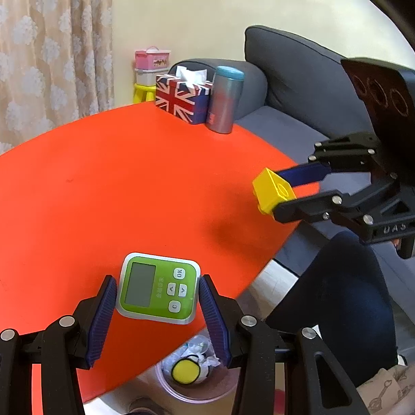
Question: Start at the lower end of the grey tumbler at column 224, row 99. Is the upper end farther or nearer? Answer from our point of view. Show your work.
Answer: Ends: upper column 229, row 66; lower column 218, row 132
Axis, lower to upper (right, down, forward): [0.19, -0.69, -0.70]
Result: nearer

